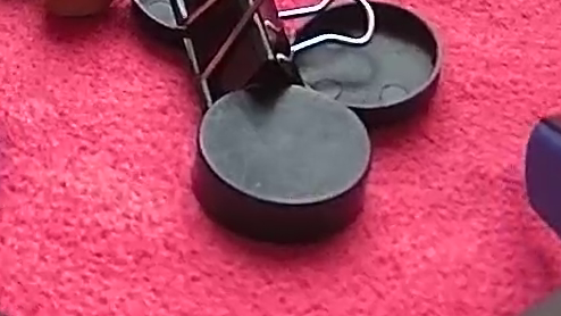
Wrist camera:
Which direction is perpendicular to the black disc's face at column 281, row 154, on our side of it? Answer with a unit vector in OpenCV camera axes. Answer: [0.12, -0.67, -0.73]
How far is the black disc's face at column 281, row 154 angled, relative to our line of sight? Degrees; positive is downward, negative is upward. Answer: -43
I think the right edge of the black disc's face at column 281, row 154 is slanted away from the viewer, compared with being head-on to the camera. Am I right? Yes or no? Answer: Yes.
